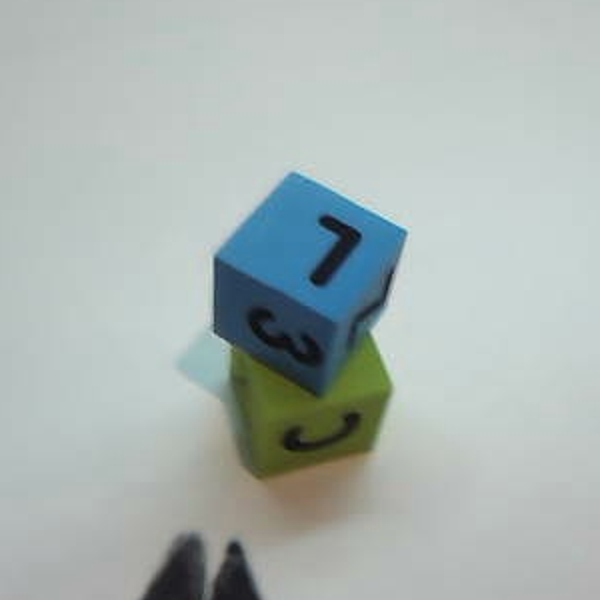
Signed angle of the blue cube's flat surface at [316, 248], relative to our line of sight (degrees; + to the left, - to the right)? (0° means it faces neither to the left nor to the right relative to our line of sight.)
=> -7
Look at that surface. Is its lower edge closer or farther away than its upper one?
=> Closer.
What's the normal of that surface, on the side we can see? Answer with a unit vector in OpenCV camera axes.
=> [0.08, -0.56, -0.83]
